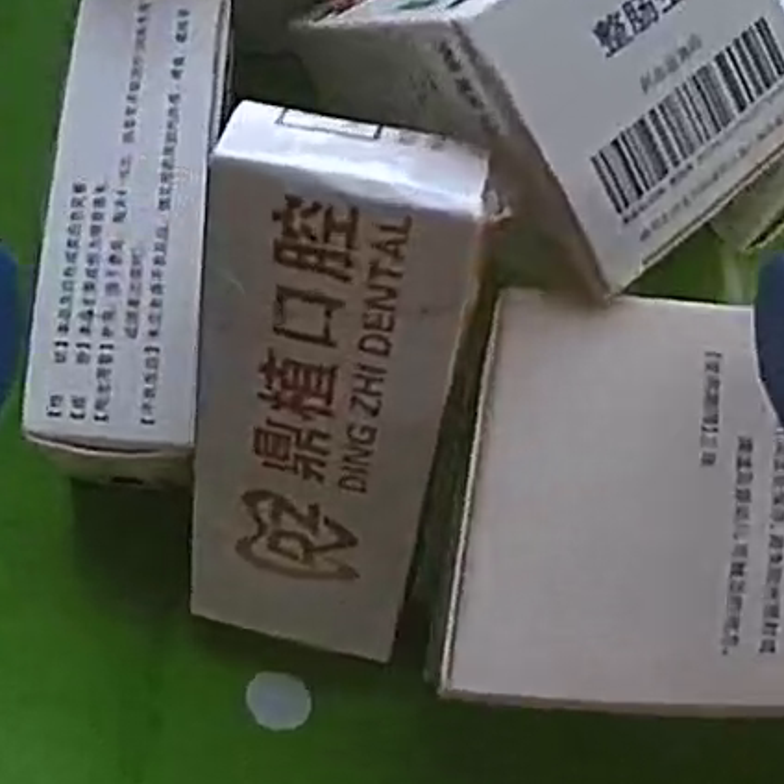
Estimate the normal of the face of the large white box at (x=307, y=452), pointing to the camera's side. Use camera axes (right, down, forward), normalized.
x=-0.39, y=0.50, z=-0.77
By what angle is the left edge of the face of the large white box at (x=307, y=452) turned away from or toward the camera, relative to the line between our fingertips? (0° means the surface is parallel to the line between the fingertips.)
away by 23°
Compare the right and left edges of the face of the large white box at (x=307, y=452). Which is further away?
left
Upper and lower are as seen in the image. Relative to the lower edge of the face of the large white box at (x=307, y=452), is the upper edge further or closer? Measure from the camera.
closer
